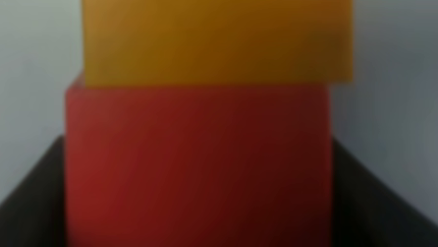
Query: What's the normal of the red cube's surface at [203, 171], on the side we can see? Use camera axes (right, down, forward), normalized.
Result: x=0.11, y=0.30, z=-0.95
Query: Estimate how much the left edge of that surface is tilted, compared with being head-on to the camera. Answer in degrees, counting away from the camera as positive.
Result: -5
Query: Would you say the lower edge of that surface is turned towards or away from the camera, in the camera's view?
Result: away
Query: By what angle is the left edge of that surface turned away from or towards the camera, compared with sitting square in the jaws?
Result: 1 degree away
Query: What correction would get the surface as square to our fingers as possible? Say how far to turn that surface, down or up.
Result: turn it 15 degrees down
